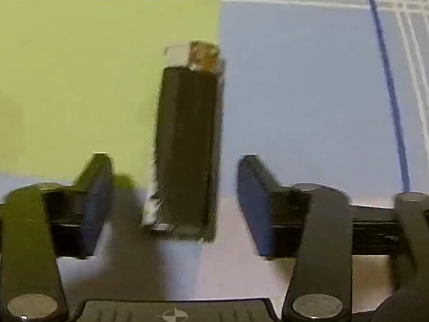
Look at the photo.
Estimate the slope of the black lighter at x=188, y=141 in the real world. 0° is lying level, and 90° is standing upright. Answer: 1°
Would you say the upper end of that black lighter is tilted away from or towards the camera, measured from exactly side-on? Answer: away
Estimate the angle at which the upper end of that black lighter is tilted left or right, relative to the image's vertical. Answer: right by 3°
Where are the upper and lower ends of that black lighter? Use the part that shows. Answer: x=193, y=40 and x=183, y=240
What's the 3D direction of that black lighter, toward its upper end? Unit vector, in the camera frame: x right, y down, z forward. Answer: (0.02, -0.91, 0.41)
